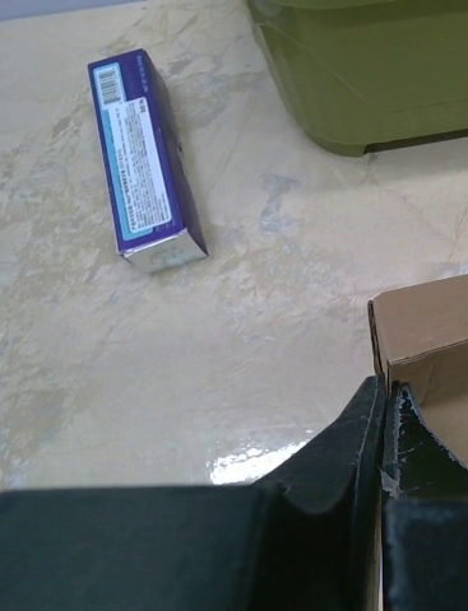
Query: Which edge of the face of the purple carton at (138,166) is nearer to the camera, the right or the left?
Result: The right edge.
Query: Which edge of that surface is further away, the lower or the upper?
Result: The upper edge.
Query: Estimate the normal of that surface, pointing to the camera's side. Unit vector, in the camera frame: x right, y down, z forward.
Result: x=-0.34, y=-0.34, z=-0.88
